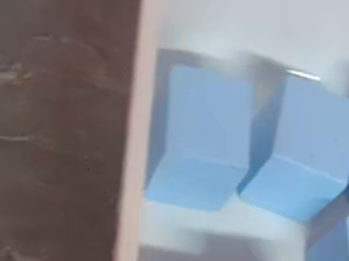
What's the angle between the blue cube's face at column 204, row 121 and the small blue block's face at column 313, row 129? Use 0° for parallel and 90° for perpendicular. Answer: 1 degree
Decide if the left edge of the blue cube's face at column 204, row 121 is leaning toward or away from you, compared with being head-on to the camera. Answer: toward
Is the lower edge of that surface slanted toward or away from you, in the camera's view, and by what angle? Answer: toward by 30 degrees
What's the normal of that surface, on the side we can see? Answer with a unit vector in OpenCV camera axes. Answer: (0.29, -0.47, -0.83)
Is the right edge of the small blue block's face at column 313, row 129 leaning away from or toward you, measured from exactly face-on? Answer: away
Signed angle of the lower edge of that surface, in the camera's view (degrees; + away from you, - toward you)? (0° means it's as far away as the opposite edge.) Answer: -32
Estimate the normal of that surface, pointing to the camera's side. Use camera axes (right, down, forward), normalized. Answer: (0.29, -0.49, -0.82)
